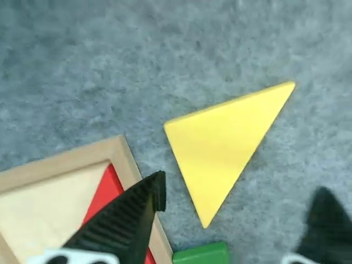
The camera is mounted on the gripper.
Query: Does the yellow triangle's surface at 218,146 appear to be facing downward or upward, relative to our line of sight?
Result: downward
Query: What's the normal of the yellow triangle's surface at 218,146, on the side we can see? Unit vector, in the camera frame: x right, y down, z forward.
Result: (-0.11, 0.28, -0.95)
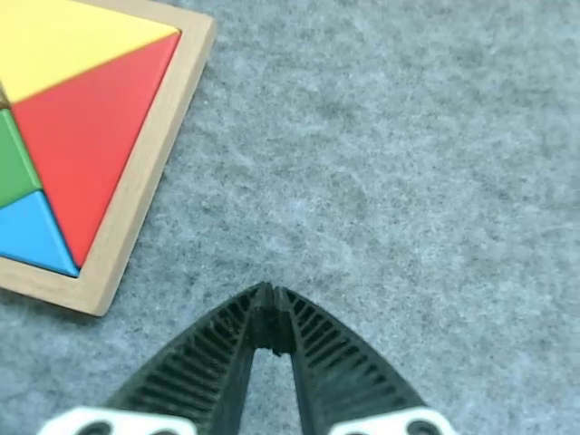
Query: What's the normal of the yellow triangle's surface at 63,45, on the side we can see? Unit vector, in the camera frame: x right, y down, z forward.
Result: (0.02, -0.24, -0.97)
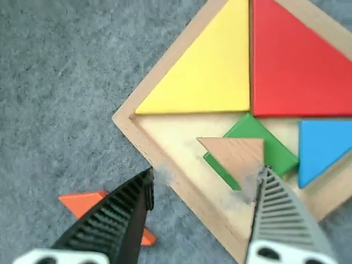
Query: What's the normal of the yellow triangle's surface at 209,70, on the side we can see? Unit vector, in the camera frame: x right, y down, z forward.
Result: (-0.31, -0.01, -0.95)
